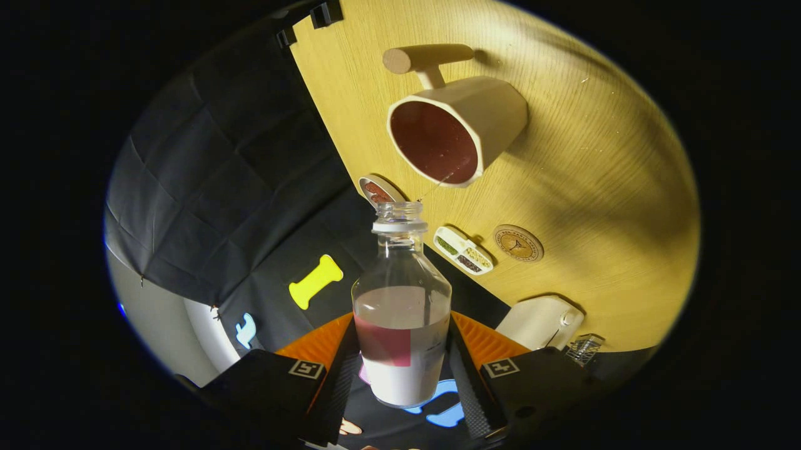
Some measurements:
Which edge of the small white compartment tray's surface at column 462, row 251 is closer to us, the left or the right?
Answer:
the right edge
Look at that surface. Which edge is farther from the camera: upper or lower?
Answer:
the lower edge
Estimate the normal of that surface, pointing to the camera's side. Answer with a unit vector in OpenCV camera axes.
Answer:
x=-0.73, y=0.60, z=-0.34
